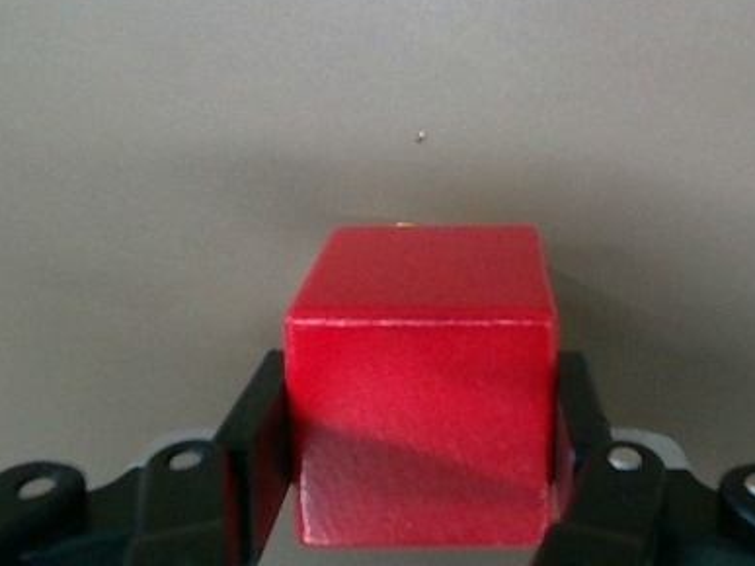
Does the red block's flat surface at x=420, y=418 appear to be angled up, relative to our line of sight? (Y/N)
N

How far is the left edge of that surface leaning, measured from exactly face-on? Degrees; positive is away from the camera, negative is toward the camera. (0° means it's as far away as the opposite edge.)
4

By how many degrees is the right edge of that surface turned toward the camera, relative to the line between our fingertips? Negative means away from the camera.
0

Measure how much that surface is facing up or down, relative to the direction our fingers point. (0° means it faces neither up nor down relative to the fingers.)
3° down

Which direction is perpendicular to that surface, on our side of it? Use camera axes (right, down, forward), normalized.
x=-0.11, y=0.37, z=-0.92

